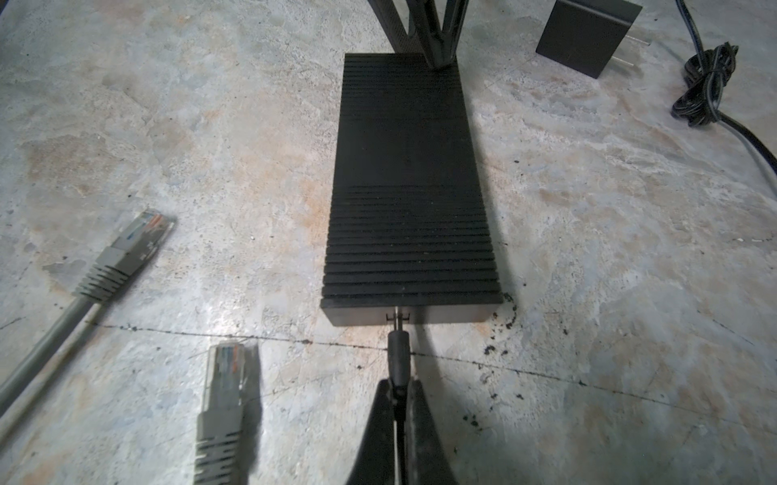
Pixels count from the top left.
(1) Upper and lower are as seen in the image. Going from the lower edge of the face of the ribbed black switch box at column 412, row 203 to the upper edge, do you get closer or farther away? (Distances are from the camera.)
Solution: farther away
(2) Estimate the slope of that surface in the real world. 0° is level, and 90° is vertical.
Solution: 0 deg
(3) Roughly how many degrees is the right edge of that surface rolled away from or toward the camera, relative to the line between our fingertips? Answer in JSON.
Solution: {"direction": "none", "degrees": 0}
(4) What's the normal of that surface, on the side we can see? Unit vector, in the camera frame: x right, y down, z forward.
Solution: [-0.02, -0.45, -0.89]
